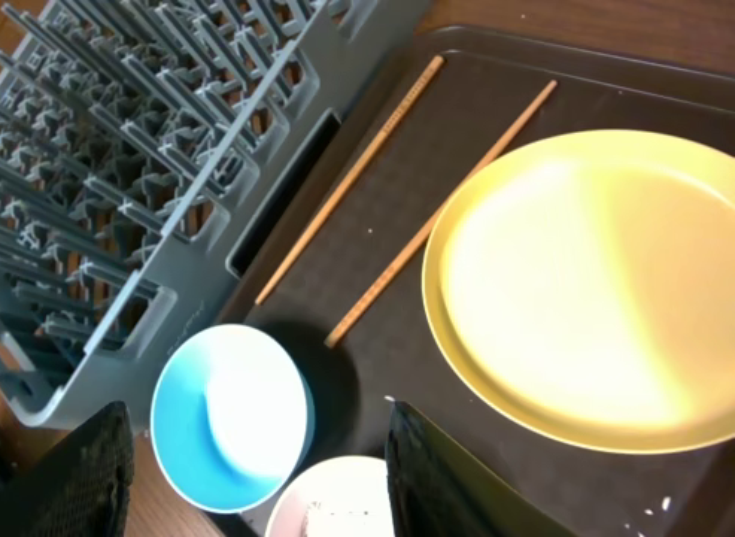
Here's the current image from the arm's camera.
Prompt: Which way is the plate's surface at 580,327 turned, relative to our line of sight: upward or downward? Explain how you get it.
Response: Normal (right, down, forward): [-0.26, -0.29, -0.92]
Result: up

